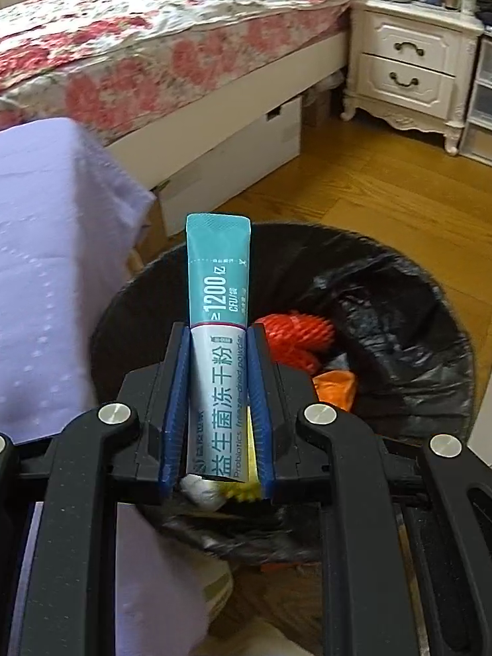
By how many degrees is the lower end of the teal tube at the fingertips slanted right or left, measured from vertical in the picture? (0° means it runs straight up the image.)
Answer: 0 degrees
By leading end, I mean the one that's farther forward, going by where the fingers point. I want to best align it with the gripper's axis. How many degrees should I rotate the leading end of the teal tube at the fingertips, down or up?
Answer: Turn it down by 36 degrees
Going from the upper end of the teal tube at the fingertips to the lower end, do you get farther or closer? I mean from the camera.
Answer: Closer
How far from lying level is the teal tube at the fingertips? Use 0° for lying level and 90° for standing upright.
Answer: 9 degrees
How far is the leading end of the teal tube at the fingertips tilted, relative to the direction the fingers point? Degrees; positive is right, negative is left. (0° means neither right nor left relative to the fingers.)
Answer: 0
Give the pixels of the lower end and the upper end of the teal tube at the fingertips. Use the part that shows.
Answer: [217, 482] and [217, 213]
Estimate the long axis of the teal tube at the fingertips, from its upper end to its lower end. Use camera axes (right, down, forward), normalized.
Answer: (0.04, 0.90, -0.44)
